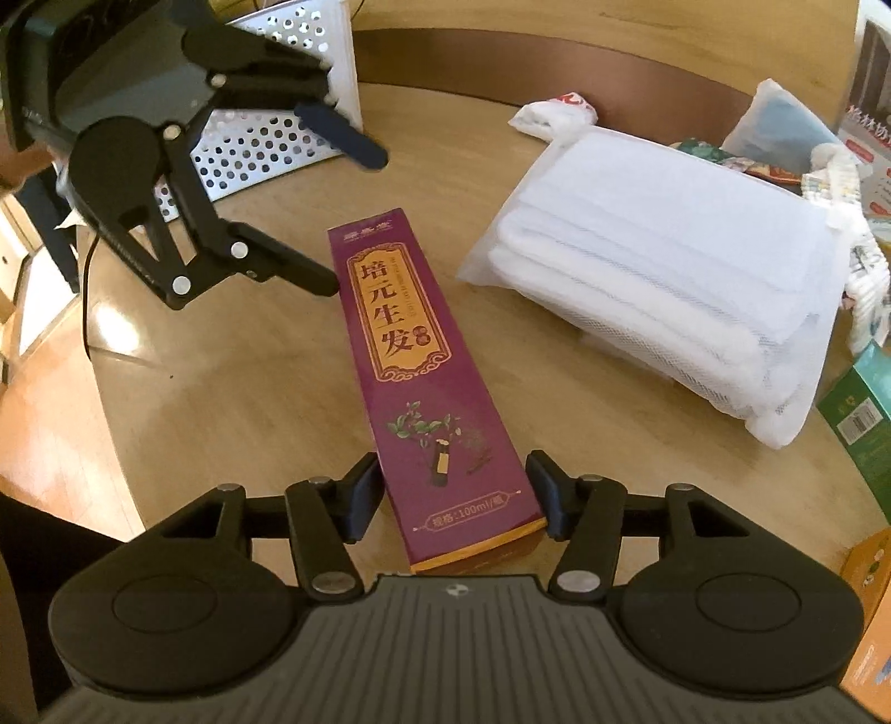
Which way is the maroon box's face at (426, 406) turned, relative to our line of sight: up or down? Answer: up
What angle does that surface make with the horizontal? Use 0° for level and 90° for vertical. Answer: 5 deg
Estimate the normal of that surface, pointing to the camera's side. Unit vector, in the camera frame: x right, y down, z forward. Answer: [-0.09, -0.51, -0.86]
